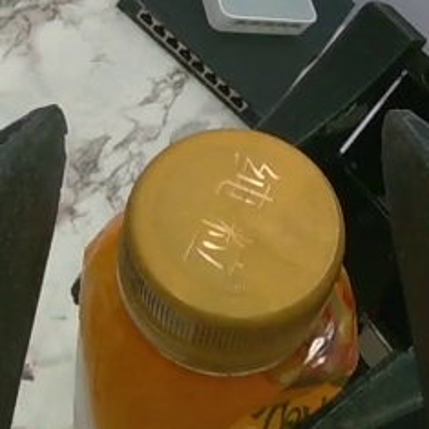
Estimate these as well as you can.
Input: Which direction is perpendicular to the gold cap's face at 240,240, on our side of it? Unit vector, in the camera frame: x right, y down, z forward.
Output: x=0.16, y=-0.48, z=-0.86
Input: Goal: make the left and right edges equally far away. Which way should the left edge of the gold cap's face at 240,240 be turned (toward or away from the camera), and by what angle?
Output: turn it away from the camera by 12 deg
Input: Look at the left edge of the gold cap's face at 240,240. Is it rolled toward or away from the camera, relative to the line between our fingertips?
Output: toward
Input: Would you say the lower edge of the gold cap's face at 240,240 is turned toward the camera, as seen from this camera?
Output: yes
